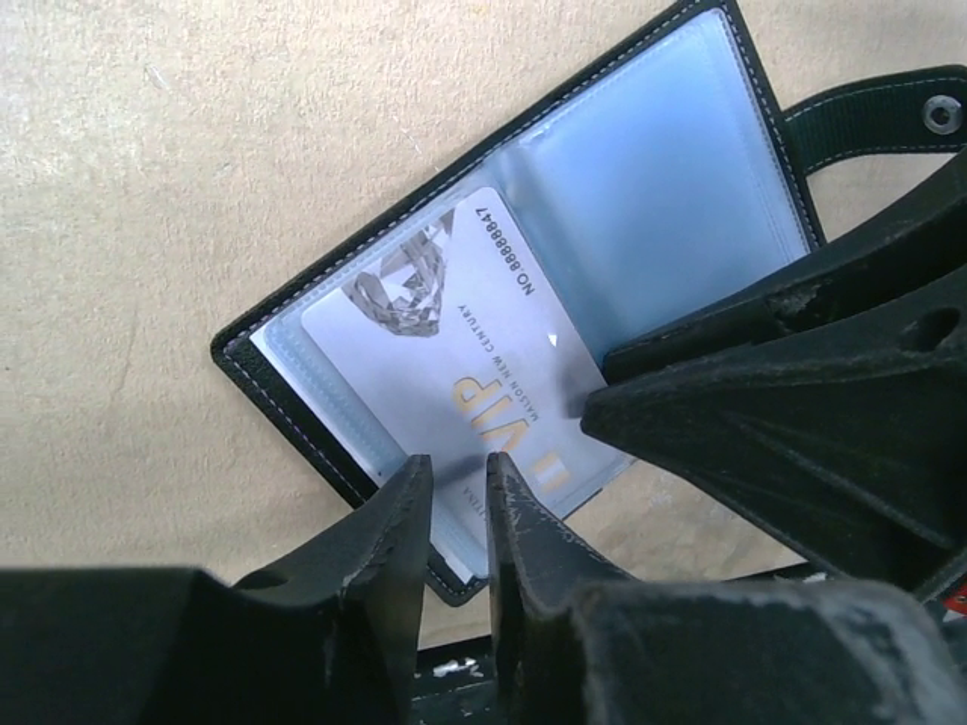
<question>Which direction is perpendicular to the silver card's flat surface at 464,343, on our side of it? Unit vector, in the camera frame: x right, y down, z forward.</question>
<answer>(0.28, 0.25, -0.93)</answer>
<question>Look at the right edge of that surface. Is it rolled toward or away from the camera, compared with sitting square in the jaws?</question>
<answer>Away from the camera.</answer>
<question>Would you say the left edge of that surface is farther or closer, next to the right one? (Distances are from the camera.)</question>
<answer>Closer.</answer>
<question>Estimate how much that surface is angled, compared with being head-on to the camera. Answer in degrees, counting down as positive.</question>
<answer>13</answer>
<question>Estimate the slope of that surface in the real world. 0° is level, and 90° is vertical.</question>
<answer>2 degrees.</answer>
